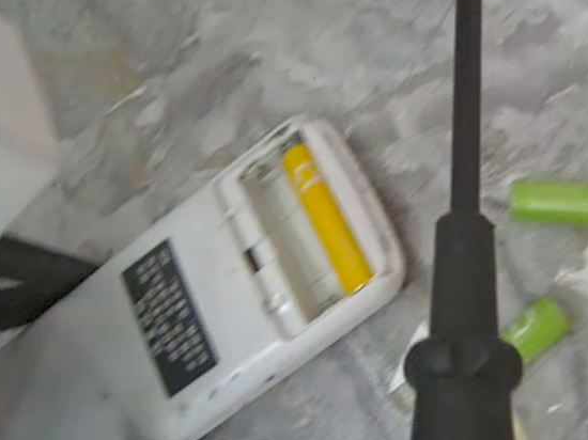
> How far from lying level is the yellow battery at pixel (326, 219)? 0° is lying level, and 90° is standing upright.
0°.
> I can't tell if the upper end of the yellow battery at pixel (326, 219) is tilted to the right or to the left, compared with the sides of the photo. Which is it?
To the left.
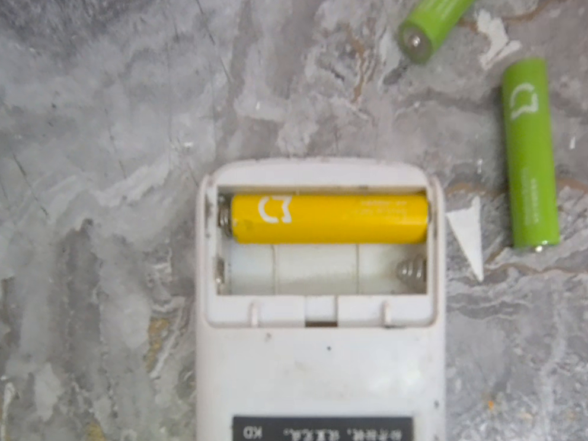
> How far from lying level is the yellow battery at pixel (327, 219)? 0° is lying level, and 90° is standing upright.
6°.
